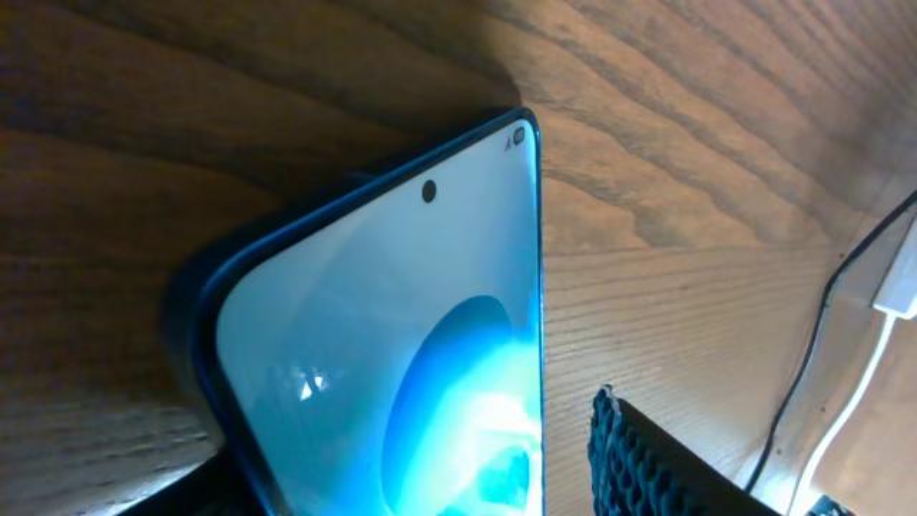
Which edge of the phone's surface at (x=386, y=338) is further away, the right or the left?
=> the right edge
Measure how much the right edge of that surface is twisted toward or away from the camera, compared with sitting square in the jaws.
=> away from the camera by 45 degrees
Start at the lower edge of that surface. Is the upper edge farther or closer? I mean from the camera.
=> closer
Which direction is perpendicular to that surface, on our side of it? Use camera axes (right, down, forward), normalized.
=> [0.70, 0.22, -0.68]
